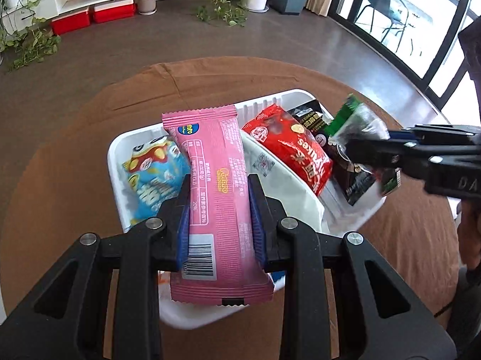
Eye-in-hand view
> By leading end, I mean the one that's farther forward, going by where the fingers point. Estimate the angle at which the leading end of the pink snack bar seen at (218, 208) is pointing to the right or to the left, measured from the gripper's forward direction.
Left by 5 degrees
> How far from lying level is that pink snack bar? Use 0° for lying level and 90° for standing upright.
0 degrees
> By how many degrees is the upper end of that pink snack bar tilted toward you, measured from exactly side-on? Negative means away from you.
-22
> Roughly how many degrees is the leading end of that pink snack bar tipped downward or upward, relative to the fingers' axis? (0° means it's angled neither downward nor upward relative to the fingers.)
Up by 36 degrees
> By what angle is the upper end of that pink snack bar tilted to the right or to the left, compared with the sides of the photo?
Left by 4 degrees
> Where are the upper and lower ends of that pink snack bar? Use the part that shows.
(212, 107) and (227, 307)
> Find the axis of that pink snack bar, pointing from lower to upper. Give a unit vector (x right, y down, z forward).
[-0.12, -0.90, 0.41]
